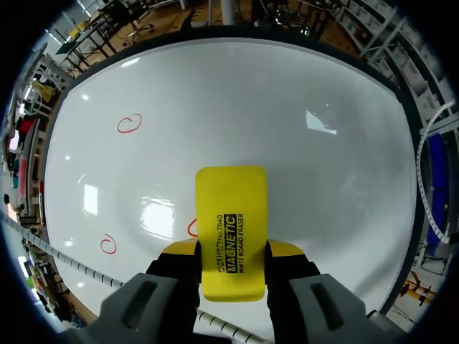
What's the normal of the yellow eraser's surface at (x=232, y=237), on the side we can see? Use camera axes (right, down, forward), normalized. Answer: (-0.01, -0.17, -0.99)
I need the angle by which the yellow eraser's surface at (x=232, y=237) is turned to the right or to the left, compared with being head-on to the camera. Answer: 1° to the right.
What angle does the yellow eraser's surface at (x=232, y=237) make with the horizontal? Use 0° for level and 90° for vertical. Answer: 4°.
